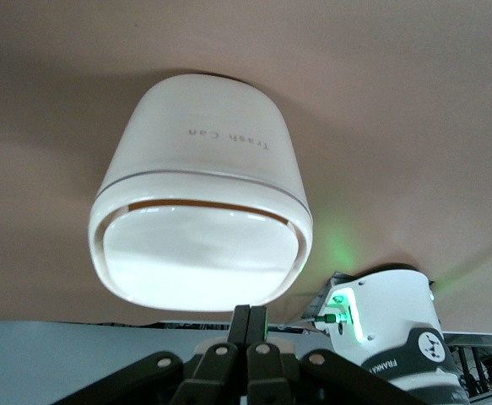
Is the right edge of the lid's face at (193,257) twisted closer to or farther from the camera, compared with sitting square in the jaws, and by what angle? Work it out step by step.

Normal (right, down, forward): [0.04, 0.73, -0.69]
Line between the fingertips: [1.00, -0.02, -0.09]
Result: Farther from the camera by 5°.

